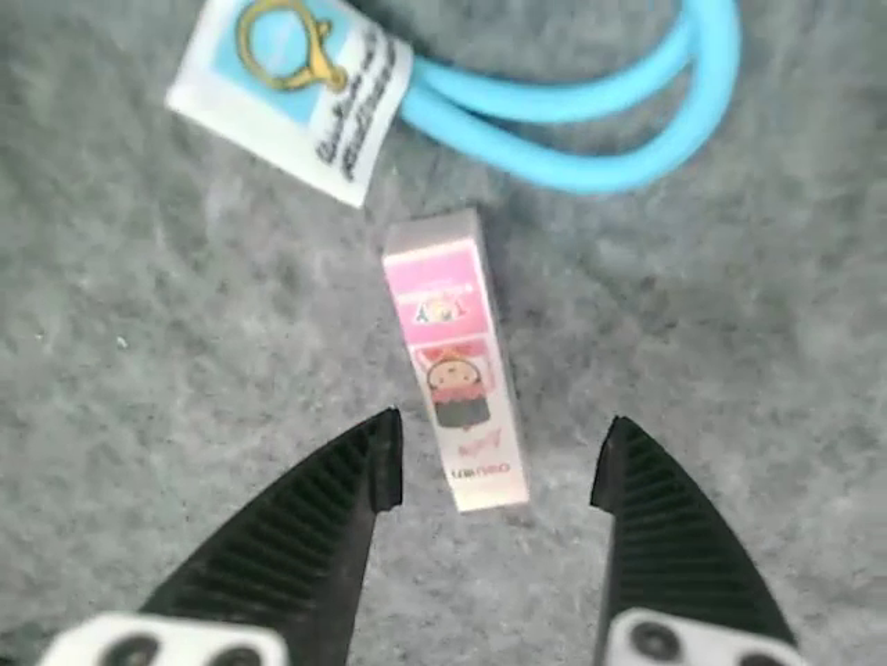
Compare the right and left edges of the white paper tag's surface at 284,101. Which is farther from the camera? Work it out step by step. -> Normal (right, down, forward): [0.44, 0.11, -0.89]
Result: The right edge
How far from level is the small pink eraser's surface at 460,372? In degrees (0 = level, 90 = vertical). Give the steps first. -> Normal (right, down, forward): [-0.04, 0.51, -0.86]
Up: [-0.05, 0.46, -0.89]
Result: 4 degrees
